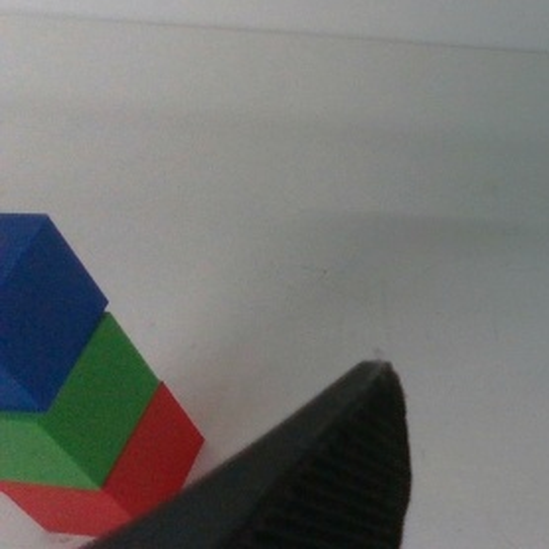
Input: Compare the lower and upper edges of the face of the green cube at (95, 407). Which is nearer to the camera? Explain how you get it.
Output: Normal (right, down, forward): (0.88, 0.08, -0.46)
Result: The upper edge
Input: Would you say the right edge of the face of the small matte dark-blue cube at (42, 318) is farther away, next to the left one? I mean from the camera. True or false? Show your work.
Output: Normal (right, down, forward): (0.89, 0.04, -0.46)
Result: True
